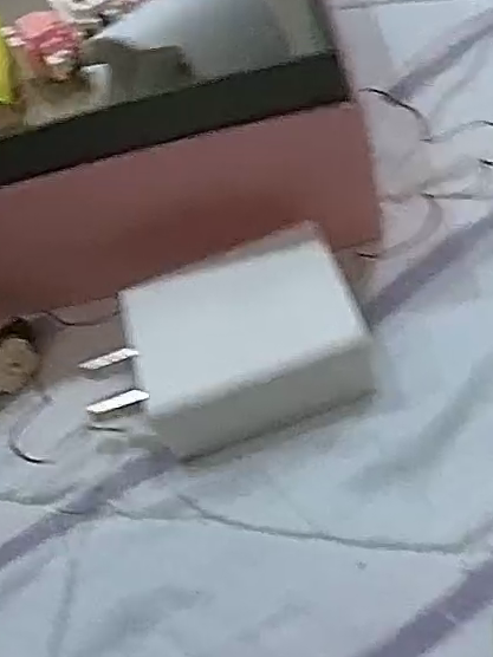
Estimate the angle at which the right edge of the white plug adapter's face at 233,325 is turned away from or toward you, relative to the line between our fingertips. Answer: toward me by 16 deg
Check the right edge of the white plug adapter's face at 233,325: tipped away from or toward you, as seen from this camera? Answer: toward me
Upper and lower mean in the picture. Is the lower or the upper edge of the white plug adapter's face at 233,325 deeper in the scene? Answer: the upper edge
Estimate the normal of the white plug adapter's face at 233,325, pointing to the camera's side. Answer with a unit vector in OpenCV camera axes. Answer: (-0.23, -0.53, -0.81)
